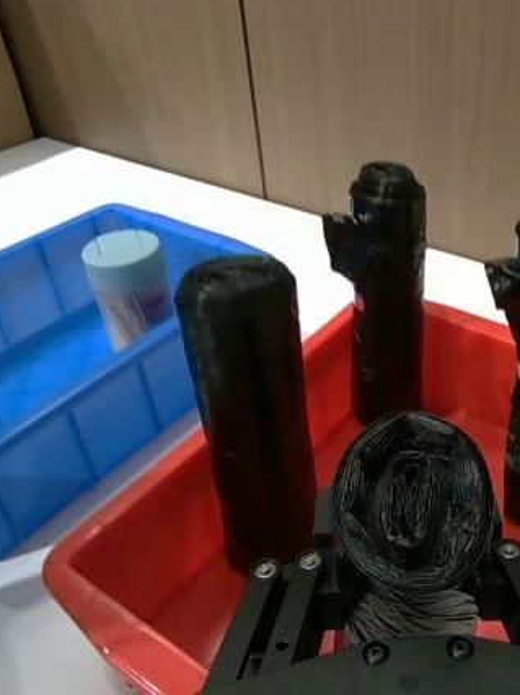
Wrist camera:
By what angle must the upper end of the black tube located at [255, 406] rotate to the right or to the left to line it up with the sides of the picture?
Turn it 7° right.
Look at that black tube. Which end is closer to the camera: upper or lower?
Upper.
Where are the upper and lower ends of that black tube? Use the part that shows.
[238, 256] and [275, 564]
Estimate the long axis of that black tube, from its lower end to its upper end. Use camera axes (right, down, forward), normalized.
[-0.09, -0.83, -0.56]
